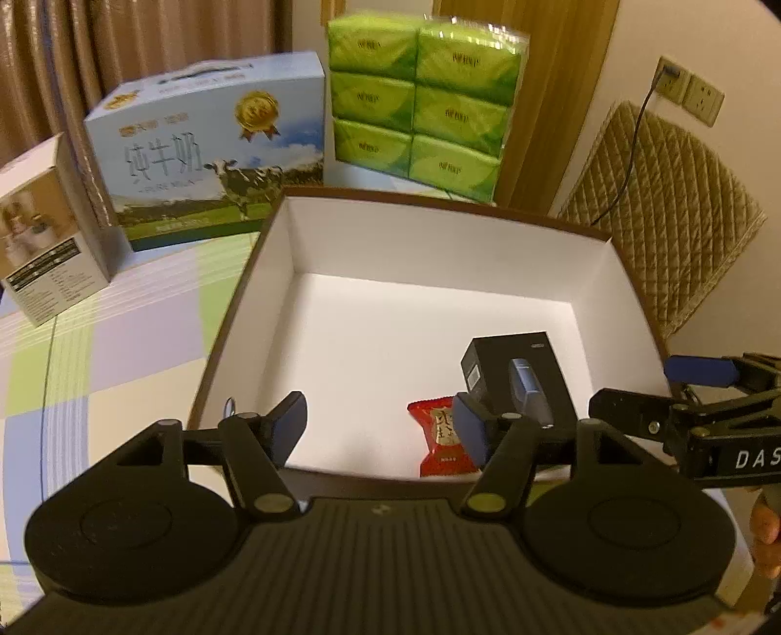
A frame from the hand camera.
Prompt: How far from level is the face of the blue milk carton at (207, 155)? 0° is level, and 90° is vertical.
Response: 89 degrees

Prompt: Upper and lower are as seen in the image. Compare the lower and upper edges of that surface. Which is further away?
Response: The lower edge

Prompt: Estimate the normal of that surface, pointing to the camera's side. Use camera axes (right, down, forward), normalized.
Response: [0.25, 0.78, -0.58]

